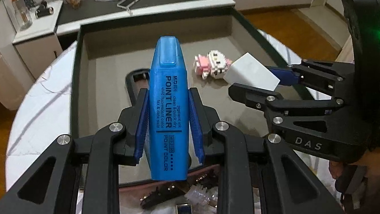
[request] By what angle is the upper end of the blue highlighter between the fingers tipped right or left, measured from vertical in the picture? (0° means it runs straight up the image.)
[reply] left by 1 degree
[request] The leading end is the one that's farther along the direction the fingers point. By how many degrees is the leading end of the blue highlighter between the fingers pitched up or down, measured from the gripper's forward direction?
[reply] up by 43 degrees
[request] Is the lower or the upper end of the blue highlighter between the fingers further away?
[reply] the upper end
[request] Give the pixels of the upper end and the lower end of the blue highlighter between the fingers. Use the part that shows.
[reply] <167, 36> and <170, 180>
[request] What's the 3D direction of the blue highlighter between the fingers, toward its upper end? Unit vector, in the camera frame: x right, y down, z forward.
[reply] x=-0.06, y=-0.97, z=0.21
